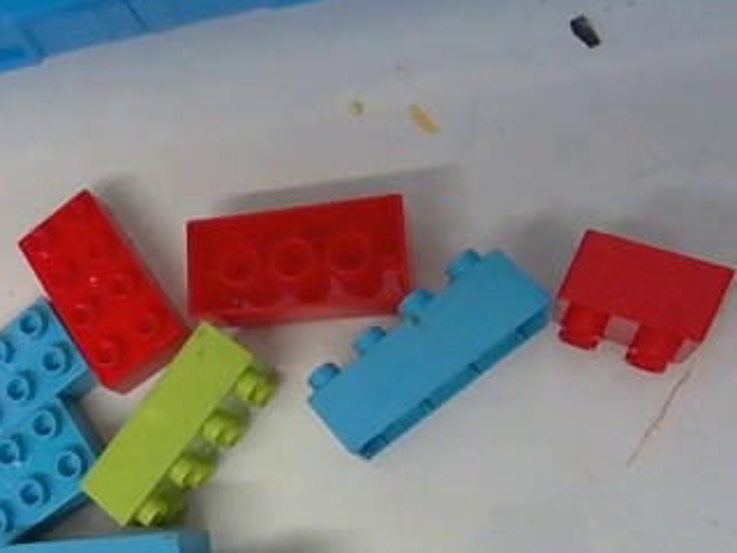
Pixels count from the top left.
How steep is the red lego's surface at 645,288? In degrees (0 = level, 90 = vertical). 1 degree
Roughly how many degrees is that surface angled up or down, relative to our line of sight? up by 13 degrees
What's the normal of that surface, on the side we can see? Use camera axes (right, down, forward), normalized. x=-0.13, y=-0.23, z=-0.96
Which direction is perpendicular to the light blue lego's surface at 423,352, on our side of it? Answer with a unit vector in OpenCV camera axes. x=-0.12, y=-0.25, z=-0.96
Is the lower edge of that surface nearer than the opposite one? yes
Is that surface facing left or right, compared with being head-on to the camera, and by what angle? left by 4 degrees
